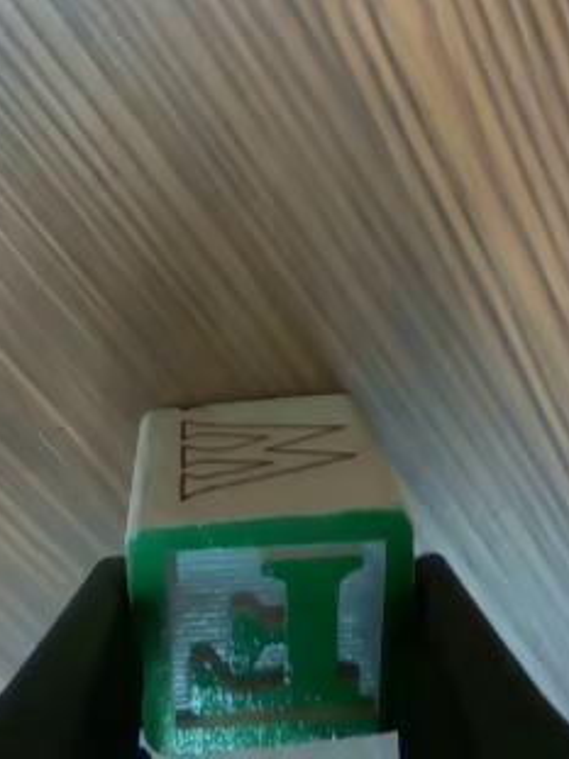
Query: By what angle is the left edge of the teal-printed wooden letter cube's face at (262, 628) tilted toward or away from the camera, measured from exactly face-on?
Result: 5° toward
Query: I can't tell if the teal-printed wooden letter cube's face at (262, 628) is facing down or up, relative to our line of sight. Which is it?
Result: down
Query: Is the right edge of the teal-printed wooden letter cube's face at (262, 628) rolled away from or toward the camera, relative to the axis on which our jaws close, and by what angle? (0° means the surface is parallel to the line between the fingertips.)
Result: 5° away
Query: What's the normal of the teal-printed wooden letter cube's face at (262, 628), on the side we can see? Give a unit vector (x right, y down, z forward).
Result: x=0.10, y=0.28, z=-0.95
